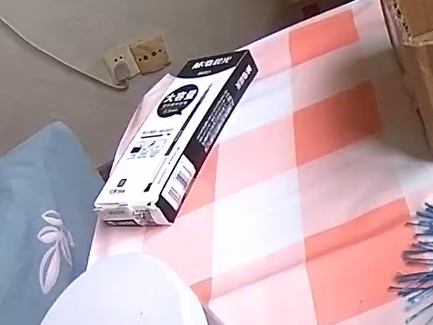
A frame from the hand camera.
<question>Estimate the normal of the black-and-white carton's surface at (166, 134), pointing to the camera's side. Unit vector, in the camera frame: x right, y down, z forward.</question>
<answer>(-0.45, -0.71, -0.54)</answer>
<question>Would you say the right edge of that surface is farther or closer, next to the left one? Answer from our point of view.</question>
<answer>closer</answer>
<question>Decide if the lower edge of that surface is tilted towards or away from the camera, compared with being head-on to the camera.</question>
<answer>towards the camera</answer>
